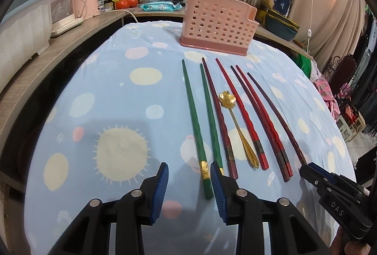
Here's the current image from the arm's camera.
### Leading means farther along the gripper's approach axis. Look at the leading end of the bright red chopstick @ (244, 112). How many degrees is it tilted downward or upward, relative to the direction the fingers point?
up by 41°

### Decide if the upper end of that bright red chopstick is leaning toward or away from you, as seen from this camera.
away

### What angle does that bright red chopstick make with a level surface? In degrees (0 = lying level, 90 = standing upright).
0°

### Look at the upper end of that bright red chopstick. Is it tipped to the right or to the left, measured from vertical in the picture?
left

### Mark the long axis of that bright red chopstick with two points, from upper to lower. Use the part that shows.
(216, 58) and (266, 169)

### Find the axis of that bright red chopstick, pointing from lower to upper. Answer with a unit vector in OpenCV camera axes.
[-0.14, -0.83, 0.54]

